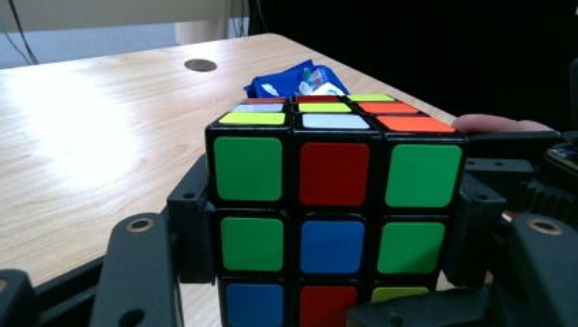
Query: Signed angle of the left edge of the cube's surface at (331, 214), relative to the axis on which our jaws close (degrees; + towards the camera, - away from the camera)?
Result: -3
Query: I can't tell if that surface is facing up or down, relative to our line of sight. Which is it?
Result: Down.
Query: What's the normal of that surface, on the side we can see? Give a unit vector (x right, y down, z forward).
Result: [-0.05, 0.28, -0.96]
